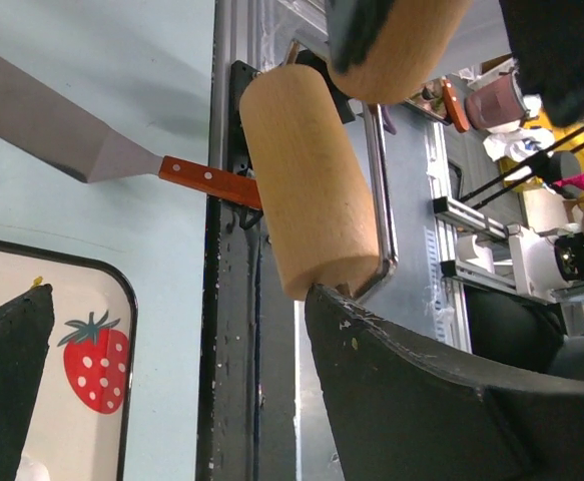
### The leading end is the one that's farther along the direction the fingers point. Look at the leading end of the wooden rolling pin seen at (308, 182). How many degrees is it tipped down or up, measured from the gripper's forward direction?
12 degrees up

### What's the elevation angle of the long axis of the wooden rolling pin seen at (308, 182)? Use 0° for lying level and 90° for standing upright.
14 degrees

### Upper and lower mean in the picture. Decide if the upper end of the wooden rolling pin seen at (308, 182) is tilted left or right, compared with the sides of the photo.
Left

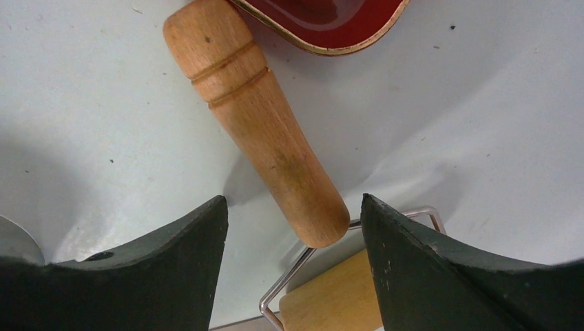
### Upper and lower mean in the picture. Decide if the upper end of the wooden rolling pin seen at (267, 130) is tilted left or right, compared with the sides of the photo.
Left

